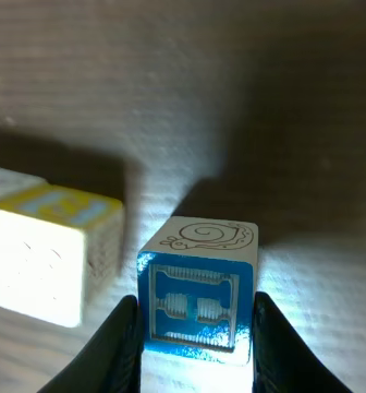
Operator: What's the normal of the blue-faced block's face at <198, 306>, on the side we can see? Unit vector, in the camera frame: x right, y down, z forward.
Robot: (-0.18, 0.14, -0.97)
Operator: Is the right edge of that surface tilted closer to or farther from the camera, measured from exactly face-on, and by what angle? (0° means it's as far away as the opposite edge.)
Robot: 9 deg closer to the camera
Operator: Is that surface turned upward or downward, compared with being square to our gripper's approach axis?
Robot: upward
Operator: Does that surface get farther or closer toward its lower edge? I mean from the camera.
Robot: farther
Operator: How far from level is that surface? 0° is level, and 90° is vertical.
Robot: 7 deg
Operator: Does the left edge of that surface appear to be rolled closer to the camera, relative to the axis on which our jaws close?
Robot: no
